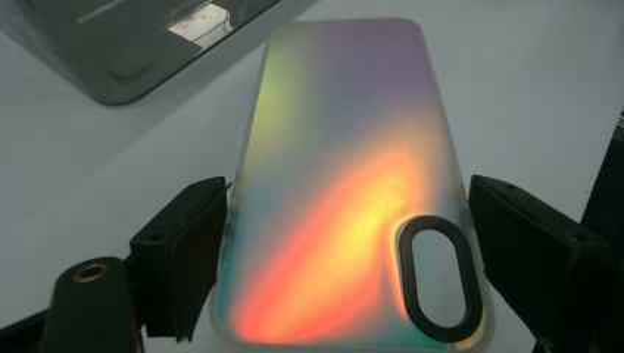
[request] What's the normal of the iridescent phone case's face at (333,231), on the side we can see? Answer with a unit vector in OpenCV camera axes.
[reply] x=-0.05, y=-0.51, z=-0.86
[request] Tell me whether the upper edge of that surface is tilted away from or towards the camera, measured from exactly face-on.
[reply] away from the camera
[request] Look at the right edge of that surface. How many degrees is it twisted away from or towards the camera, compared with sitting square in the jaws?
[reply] towards the camera by 3°
